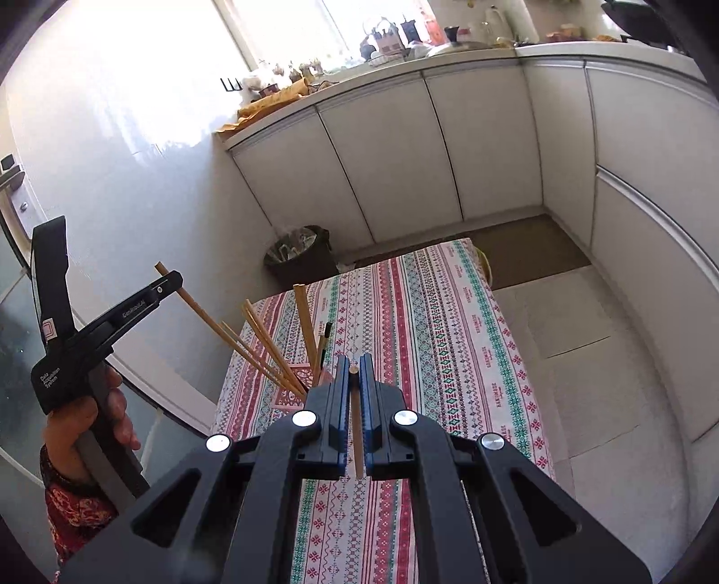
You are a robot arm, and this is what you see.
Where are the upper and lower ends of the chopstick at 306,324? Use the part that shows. 298,284 and 314,363
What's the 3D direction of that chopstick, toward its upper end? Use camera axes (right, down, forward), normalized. [-0.14, -0.97, -0.21]
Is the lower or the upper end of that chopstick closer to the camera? upper
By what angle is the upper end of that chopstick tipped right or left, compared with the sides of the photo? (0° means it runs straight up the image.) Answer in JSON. {"direction": "left", "degrees": 12}
